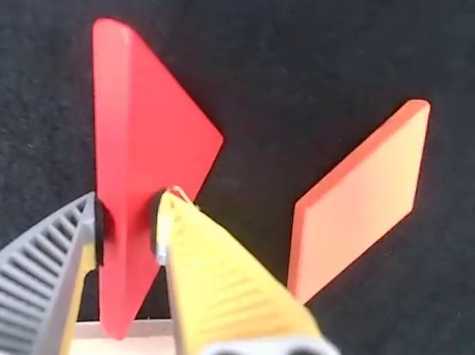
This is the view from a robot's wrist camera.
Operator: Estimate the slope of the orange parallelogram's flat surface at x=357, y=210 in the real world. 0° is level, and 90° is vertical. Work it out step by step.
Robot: Normal (right, down, forward): (0.35, 0.42, -0.84)
Up: (0.26, 0.38, -0.89)
Result: 6 degrees.
